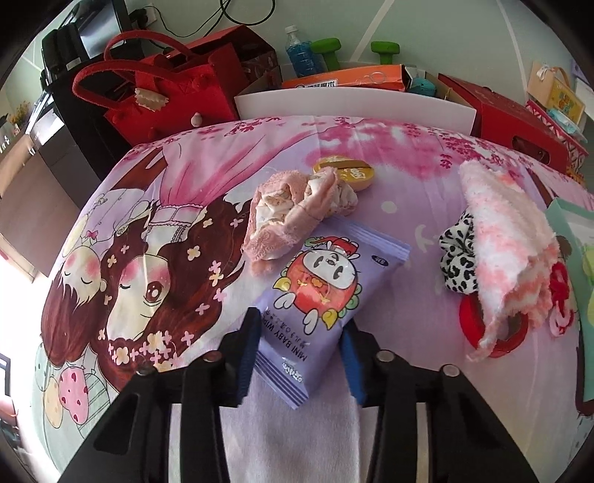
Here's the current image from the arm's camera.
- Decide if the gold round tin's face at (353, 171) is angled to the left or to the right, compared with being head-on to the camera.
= To the right
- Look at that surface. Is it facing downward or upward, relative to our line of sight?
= Upward
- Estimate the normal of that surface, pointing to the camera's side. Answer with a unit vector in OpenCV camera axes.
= (0.13, -0.60, -0.79)
